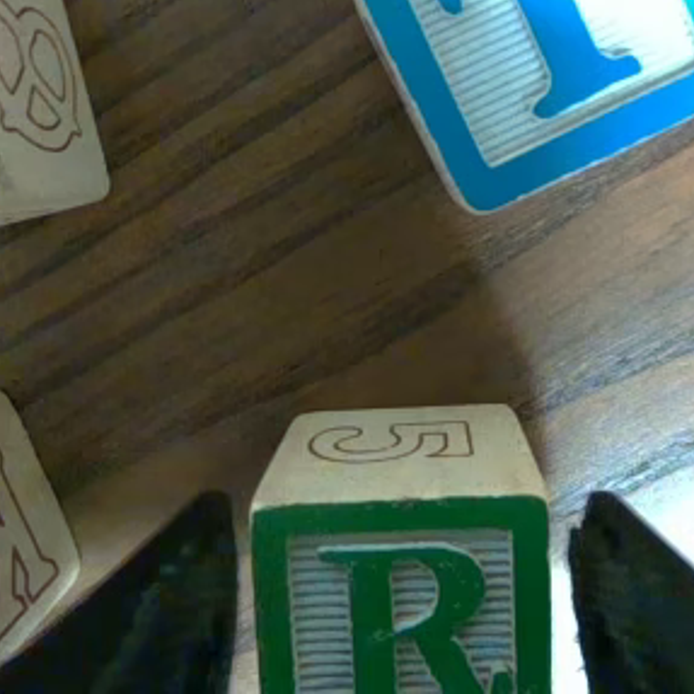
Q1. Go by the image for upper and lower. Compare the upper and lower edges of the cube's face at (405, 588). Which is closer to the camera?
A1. The upper edge.

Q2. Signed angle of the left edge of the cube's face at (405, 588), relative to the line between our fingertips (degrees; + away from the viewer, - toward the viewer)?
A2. 1

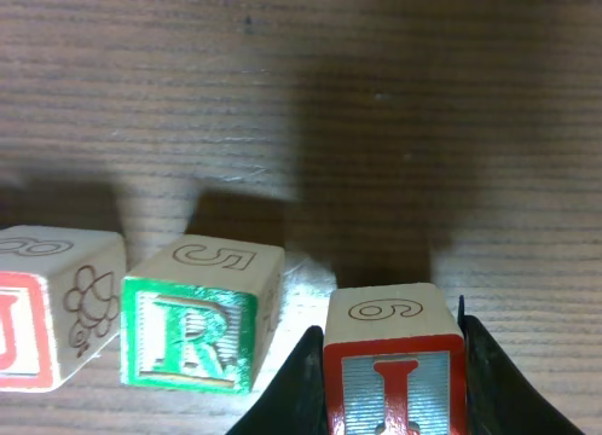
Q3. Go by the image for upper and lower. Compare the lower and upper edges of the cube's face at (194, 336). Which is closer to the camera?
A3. The upper edge.

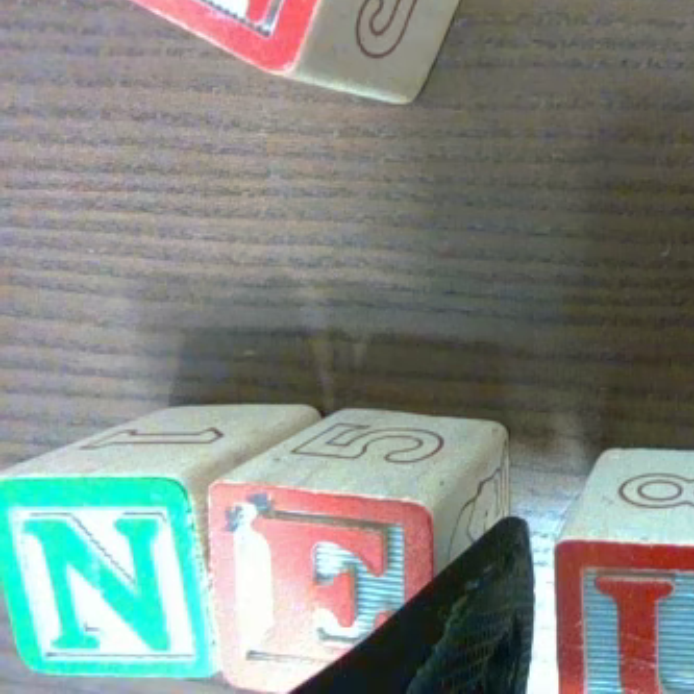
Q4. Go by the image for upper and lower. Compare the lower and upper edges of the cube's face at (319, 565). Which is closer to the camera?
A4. The upper edge.

